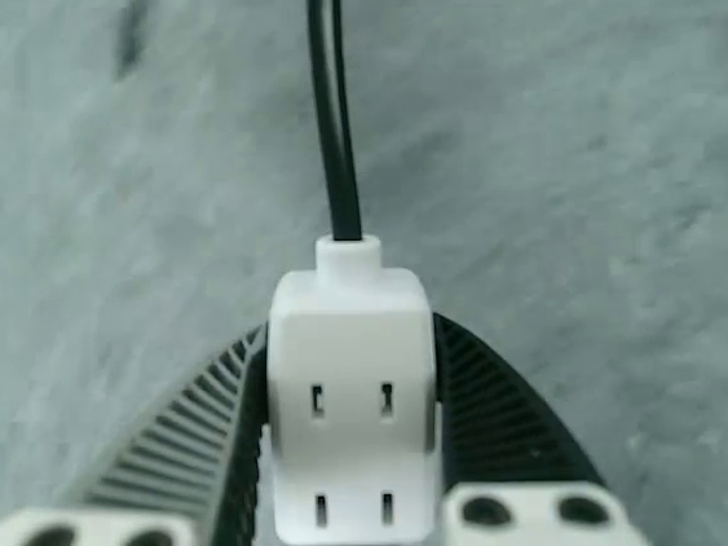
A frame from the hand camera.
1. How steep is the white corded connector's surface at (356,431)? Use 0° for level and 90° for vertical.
12 degrees
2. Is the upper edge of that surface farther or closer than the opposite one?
closer
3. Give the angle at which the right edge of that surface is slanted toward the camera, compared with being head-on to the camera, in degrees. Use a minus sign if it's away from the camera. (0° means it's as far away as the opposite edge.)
0
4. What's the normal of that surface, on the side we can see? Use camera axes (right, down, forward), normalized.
x=0.01, y=0.19, z=-0.98
